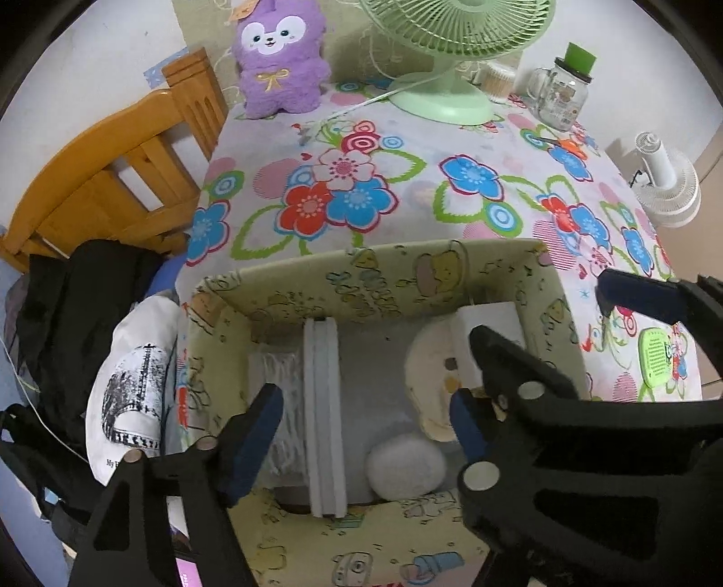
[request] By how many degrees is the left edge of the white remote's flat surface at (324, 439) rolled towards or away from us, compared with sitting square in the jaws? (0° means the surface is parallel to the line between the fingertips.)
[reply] 0°
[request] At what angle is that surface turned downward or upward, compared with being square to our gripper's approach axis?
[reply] up by 35°
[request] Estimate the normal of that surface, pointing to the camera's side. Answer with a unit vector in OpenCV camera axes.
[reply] (0.01, -0.41, -0.91)
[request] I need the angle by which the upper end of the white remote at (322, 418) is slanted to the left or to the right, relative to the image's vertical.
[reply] left by 3°
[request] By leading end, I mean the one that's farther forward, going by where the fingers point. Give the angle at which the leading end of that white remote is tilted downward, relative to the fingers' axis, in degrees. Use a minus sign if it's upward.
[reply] -55
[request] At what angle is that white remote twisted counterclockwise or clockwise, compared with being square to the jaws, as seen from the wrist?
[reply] CCW by 5°
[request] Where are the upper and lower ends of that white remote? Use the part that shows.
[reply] (319, 318) and (330, 518)
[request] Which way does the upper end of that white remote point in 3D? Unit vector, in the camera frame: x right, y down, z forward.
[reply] (-0.06, -0.91, 0.41)
